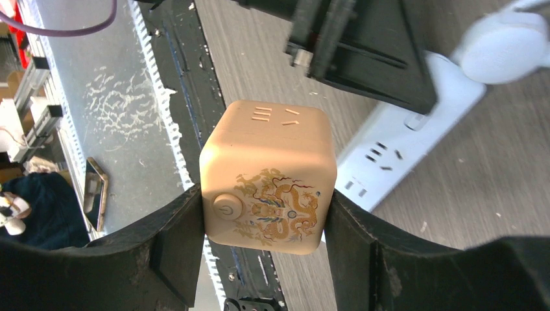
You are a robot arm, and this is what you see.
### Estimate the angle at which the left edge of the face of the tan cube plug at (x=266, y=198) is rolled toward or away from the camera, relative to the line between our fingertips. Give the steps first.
Normal (right, down, forward): [-0.08, 0.46, -0.88]
Line between the fingertips: [1.00, 0.00, 0.02]
Result: 5 deg away from the camera.

